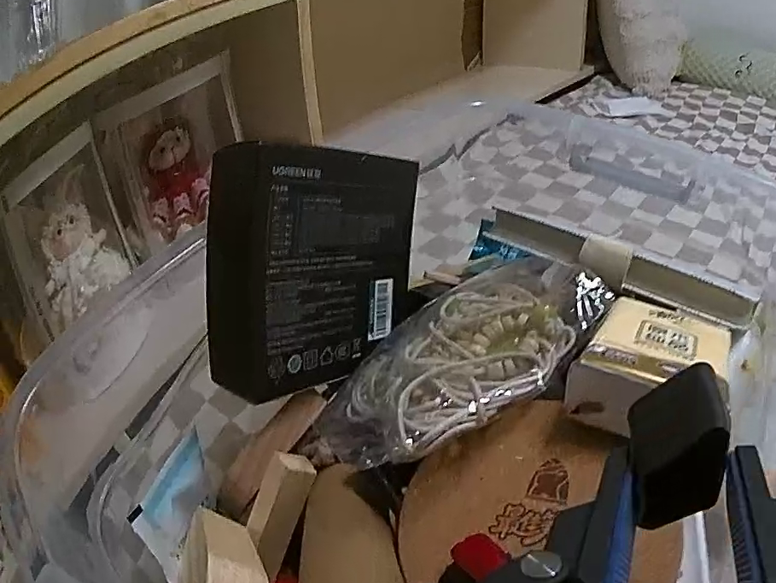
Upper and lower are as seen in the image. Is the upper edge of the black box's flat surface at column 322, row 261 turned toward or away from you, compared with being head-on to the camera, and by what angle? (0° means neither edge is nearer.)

toward me by 7 degrees

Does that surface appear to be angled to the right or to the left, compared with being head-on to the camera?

to the right

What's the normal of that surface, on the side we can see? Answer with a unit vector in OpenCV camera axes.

x=0.70, y=0.13, z=-0.70

